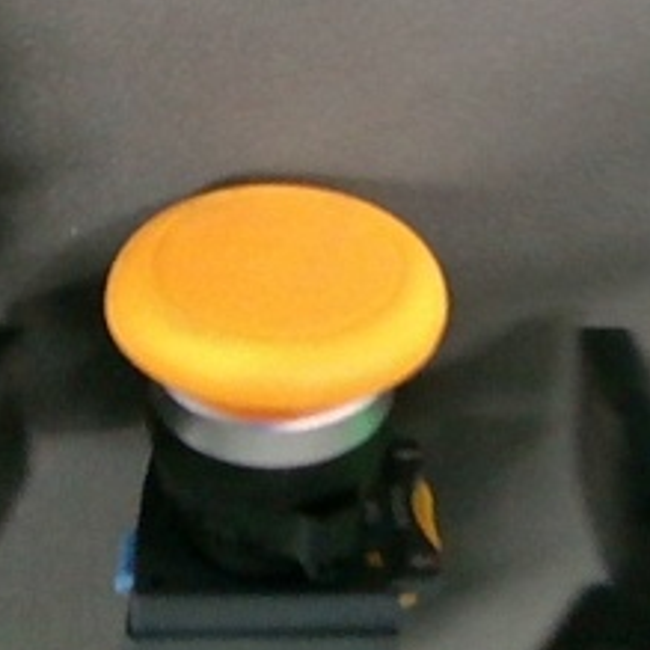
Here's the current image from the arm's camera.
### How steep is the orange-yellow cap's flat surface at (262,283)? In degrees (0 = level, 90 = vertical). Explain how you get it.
Normal (right, down, forward): (0.02, -0.70, -0.71)
Up: (0.06, 0.54, -0.84)
Result: 77°

